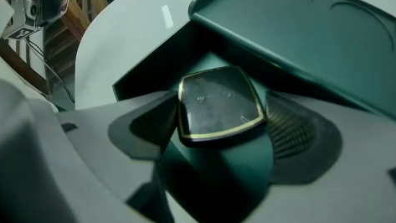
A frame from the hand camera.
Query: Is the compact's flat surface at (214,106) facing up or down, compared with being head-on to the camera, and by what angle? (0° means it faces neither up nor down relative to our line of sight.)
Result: 14° up
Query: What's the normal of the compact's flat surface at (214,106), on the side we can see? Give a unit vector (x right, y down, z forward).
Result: [-0.25, -0.22, -0.94]
